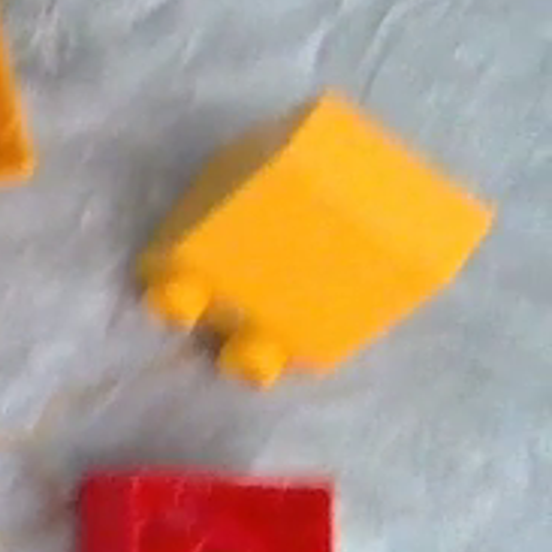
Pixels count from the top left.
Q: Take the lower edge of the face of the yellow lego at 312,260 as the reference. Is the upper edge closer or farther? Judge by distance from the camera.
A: closer
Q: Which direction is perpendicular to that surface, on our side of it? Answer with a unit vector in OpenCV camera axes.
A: x=0.00, y=0.42, z=-0.91
